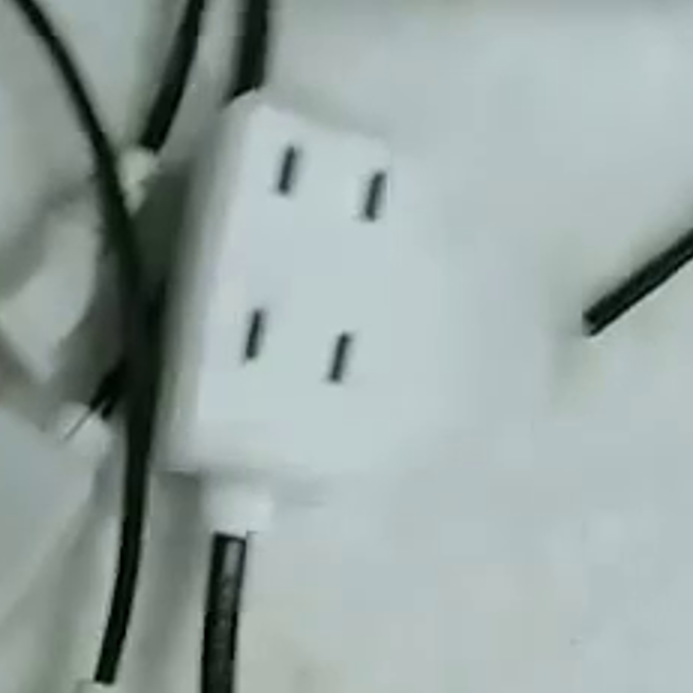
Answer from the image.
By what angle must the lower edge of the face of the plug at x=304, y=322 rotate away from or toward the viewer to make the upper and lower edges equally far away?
Turn it 10 degrees away from the viewer.
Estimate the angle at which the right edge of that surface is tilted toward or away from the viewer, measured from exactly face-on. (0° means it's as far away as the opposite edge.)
17 degrees away.
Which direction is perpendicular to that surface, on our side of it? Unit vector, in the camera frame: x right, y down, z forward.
x=0.33, y=-0.14, z=-0.93
